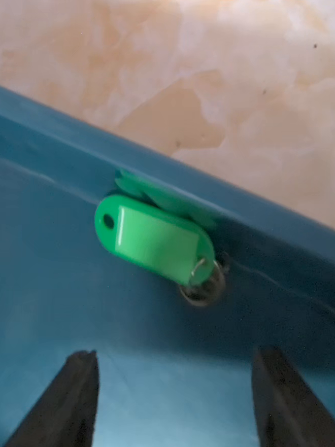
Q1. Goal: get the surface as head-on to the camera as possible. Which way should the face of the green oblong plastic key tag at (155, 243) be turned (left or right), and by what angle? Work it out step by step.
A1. Normal (right, down, forward): (-0.33, 0.29, -0.90)
Result: turn it right by 23°

